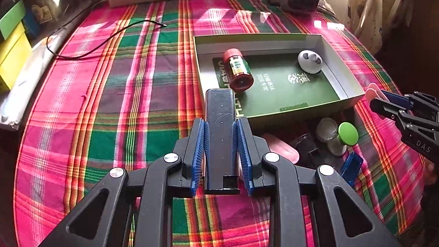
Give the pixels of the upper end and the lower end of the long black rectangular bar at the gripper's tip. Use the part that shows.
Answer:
<220, 88> and <221, 194>
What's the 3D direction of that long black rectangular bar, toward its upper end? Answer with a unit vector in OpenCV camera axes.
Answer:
[0.00, -0.93, 0.37]
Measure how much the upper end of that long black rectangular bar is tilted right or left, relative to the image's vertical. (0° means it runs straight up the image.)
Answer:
0 degrees
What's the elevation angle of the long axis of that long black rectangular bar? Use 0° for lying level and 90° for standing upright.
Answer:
7 degrees
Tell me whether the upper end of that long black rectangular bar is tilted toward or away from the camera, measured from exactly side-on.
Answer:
away
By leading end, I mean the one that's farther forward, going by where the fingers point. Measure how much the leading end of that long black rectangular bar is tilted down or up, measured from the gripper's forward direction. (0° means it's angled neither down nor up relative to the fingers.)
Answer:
38 degrees up
